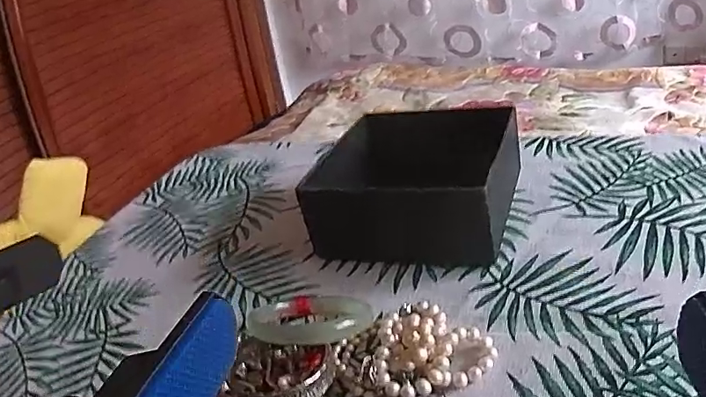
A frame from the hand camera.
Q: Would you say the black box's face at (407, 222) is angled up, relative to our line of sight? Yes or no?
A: no
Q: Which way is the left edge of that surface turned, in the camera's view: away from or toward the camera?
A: away from the camera
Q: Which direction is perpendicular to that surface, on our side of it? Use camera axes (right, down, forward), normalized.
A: x=-0.38, y=0.51, z=-0.77
